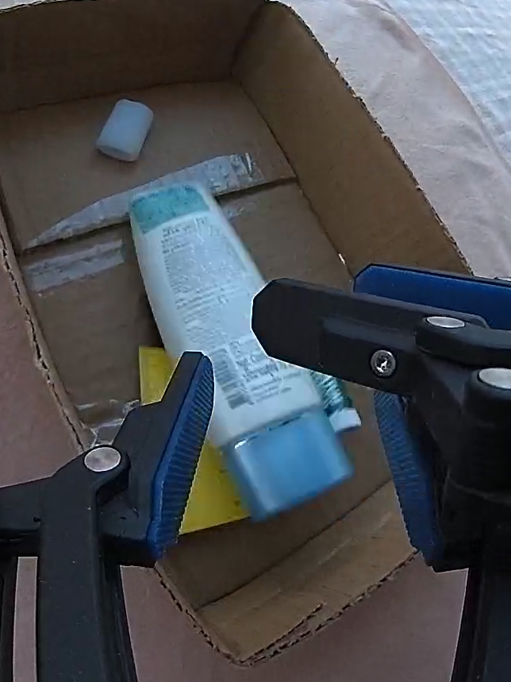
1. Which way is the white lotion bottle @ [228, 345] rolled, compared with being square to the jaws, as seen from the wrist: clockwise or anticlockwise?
anticlockwise
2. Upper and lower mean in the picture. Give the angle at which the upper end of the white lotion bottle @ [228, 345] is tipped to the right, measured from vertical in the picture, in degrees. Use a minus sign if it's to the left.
-26
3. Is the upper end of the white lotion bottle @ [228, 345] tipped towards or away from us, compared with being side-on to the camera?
away
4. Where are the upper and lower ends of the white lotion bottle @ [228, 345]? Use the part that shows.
[157, 187] and [307, 499]
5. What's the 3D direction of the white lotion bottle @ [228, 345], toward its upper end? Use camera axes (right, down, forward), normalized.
x=-0.43, y=-0.87, z=0.24
